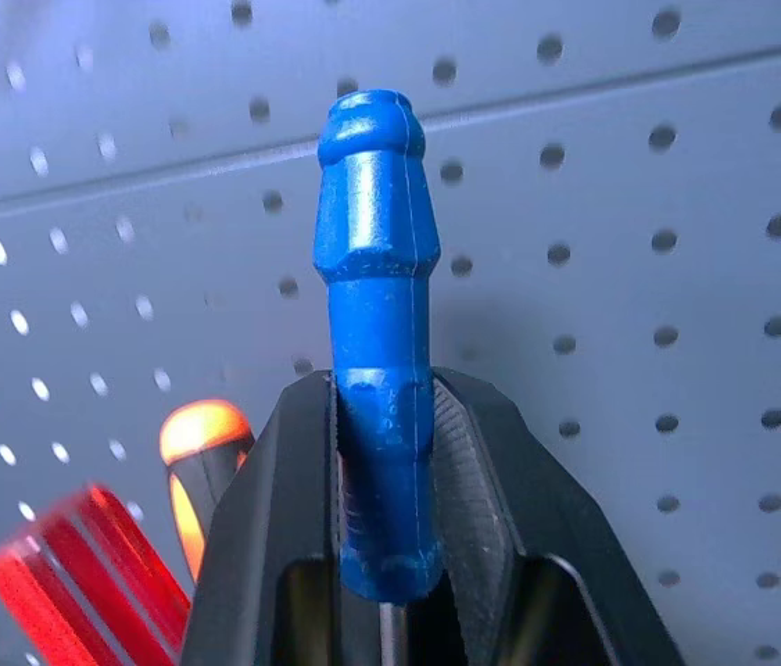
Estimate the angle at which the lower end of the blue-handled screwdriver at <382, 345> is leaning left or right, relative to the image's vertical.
Right by 2°

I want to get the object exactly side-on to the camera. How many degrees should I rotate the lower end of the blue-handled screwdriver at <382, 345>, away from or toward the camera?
Turn it toward the camera by 1°

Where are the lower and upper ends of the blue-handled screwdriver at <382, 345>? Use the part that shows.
<391, 604> and <372, 90>

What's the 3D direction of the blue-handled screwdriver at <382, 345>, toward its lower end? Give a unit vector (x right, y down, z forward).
x=0.04, y=1.00, z=0.00

